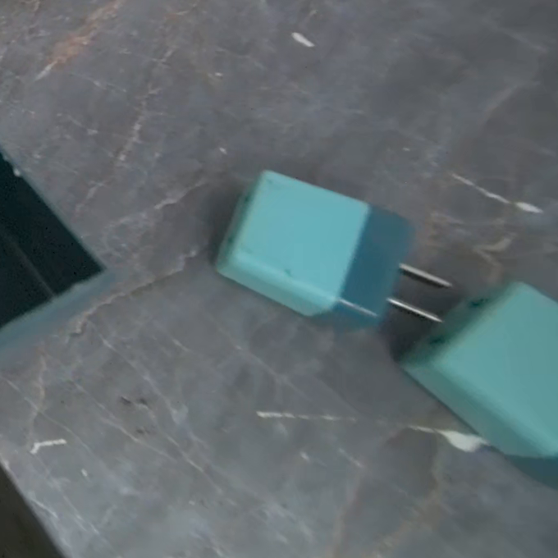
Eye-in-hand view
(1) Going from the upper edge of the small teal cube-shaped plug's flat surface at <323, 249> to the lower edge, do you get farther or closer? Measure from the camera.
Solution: Closer
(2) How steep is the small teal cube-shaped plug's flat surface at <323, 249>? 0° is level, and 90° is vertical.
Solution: 3°
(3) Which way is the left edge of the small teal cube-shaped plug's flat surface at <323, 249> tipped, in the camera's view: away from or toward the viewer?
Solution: Toward the viewer
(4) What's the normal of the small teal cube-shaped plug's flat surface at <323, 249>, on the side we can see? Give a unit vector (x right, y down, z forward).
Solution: (0.30, -0.20, -0.93)
